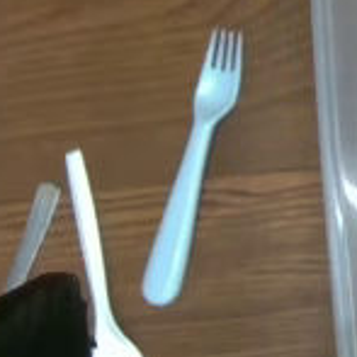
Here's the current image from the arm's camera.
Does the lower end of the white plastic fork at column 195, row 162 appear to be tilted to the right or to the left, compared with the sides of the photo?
to the left
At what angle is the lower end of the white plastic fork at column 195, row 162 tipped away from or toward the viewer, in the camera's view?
5° toward the viewer
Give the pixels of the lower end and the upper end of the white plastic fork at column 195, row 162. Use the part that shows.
column 154, row 304 and column 233, row 31
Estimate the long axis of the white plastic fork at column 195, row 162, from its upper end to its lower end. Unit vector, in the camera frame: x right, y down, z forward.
(-0.24, 0.97, -0.07)
